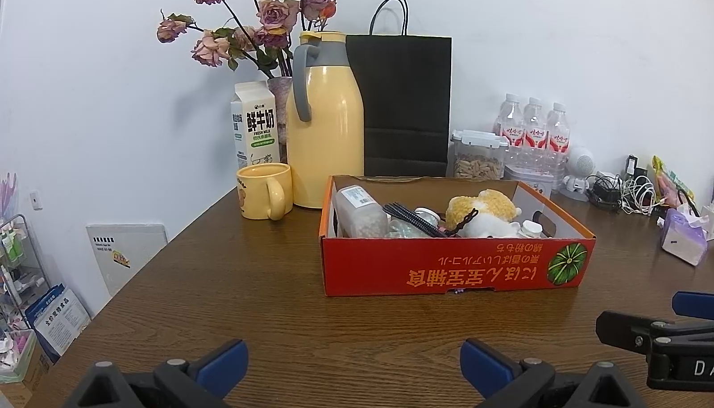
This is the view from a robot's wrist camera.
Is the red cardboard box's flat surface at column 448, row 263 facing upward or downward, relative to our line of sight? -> Down.
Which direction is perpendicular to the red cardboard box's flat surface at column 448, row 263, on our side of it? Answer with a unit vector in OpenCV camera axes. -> (0.03, 0.40, -0.92)
